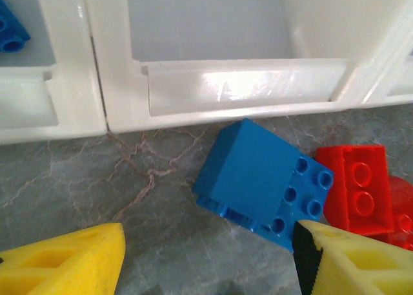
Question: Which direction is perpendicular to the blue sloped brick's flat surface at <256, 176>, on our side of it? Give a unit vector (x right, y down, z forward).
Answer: (0.30, -0.09, -0.95)

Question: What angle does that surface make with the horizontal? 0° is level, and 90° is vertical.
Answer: 2 degrees

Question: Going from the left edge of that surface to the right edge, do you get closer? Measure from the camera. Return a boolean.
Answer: false

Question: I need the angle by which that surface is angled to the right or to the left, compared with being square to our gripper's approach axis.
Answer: to the right by 21 degrees

